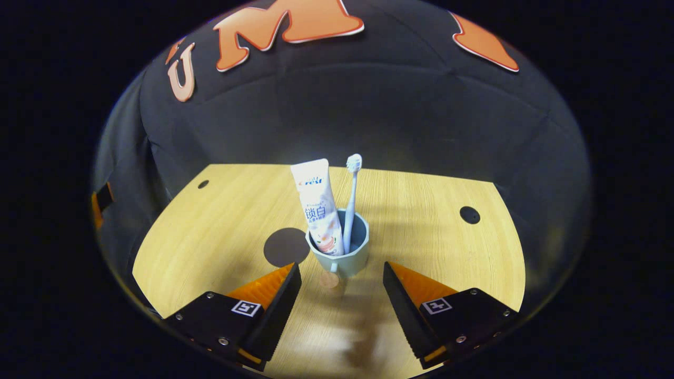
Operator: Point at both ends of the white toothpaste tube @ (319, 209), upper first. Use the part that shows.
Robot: (308, 161) and (332, 257)
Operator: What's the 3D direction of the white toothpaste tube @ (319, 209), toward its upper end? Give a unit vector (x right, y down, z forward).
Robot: [-0.17, -0.95, -0.27]
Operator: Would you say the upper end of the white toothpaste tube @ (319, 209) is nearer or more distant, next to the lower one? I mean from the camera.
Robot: Nearer
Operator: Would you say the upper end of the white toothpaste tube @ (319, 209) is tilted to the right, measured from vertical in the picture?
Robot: No
